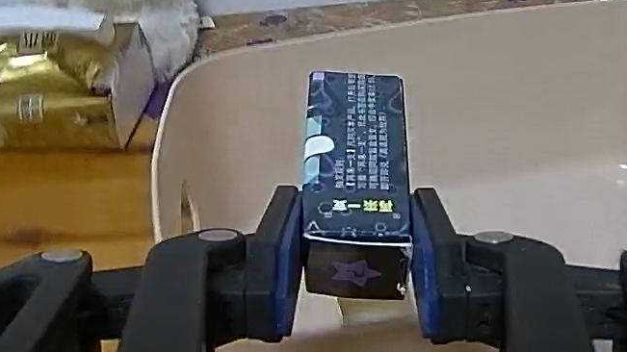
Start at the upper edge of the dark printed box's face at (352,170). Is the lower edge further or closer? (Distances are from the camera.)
Closer
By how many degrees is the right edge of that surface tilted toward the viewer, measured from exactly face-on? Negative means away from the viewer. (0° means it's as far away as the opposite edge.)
-4
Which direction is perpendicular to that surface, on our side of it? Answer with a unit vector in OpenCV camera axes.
[0.01, -0.68, -0.74]
